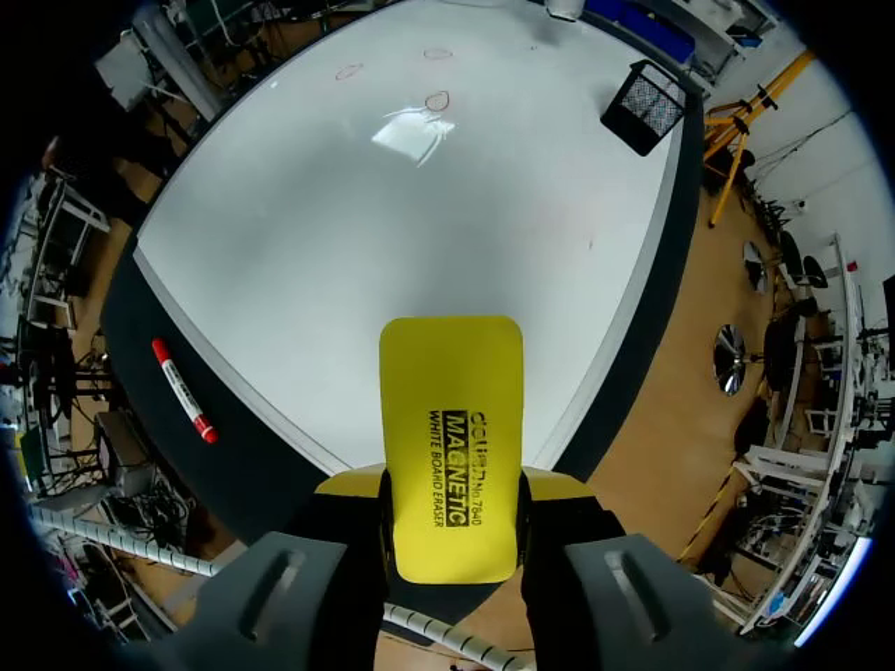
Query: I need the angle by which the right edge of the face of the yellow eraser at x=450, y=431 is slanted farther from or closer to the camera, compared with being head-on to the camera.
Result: 1 degree closer
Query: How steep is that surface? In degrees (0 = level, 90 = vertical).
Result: 3 degrees
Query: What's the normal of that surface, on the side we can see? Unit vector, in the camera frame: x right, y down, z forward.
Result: x=-0.02, y=-0.14, z=-0.99
